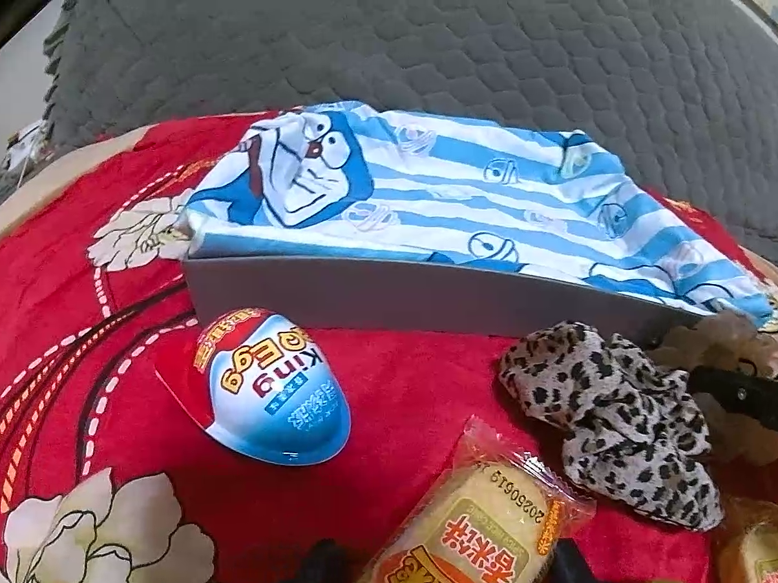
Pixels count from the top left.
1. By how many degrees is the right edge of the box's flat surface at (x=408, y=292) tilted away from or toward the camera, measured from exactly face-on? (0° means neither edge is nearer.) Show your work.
Normal (right, down, forward): [0.04, 0.54, -0.84]
Result: 5° away
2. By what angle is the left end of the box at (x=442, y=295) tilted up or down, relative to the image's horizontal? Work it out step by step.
Ends: left (x=182, y=298); right (x=699, y=335)
Result: 4° up
